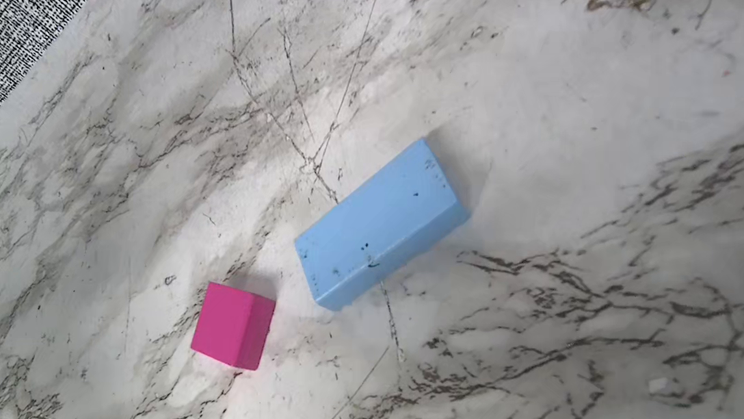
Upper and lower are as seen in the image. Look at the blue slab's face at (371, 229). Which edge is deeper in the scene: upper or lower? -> Upper.
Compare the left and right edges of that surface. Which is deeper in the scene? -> Left.
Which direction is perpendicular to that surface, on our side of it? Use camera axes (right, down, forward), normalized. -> x=-0.48, y=-0.38, z=-0.79
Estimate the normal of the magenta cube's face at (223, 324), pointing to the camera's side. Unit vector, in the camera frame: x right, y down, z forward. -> x=-0.47, y=-0.37, z=-0.80
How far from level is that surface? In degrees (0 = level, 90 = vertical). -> 1 degree.
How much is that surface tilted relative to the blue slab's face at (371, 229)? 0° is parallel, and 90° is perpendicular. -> 1 degree.
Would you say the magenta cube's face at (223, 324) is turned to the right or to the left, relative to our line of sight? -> Left.
